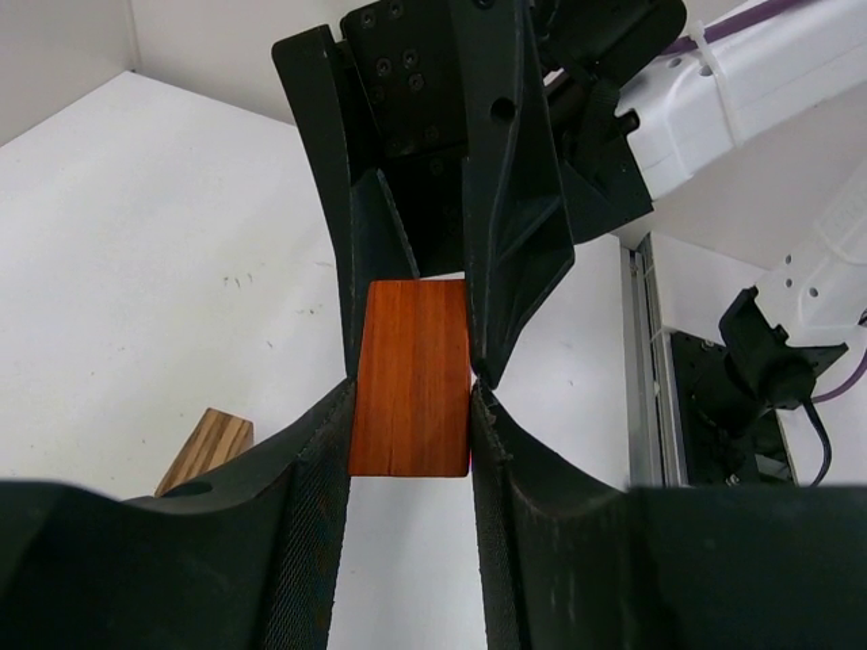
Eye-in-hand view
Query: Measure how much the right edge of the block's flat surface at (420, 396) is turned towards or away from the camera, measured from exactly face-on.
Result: towards the camera by 5°
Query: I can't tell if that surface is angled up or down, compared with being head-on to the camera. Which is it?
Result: up
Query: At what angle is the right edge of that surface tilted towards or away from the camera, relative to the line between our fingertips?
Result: towards the camera by 3°
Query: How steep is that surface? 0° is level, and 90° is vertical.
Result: 19°
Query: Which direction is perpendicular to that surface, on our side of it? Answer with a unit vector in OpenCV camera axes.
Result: (-0.06, -0.52, -0.85)
